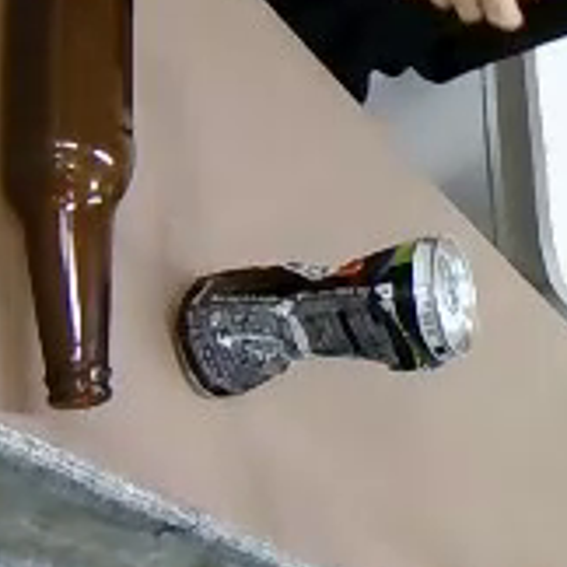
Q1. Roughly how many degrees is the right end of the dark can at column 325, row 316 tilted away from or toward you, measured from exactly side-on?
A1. toward by 25°

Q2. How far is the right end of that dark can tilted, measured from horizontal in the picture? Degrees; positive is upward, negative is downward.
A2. 7

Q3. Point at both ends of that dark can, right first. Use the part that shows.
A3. column 475, row 299 and column 176, row 336

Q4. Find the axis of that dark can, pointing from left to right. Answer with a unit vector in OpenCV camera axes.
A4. [0.89, -0.11, -0.44]

